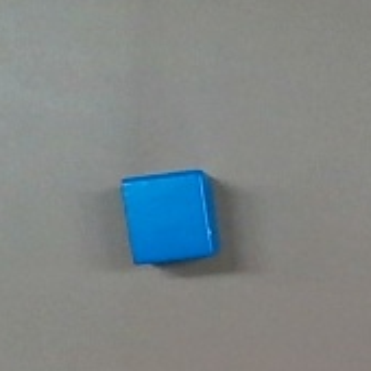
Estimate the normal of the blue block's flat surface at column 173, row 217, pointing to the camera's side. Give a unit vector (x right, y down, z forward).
[-0.17, -0.02, -0.98]

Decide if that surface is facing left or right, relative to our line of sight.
left

